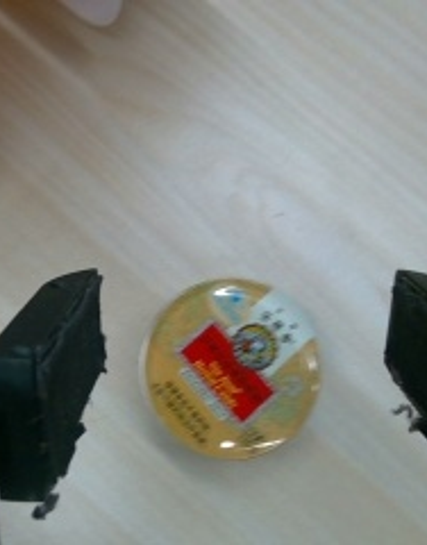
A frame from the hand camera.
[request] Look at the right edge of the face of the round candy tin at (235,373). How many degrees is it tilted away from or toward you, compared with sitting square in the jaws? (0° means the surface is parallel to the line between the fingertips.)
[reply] 5 deg away from me
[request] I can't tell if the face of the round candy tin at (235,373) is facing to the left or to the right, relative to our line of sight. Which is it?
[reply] To the right
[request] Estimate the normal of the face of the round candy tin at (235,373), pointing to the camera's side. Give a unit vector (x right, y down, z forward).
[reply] (0.12, -0.17, -0.98)
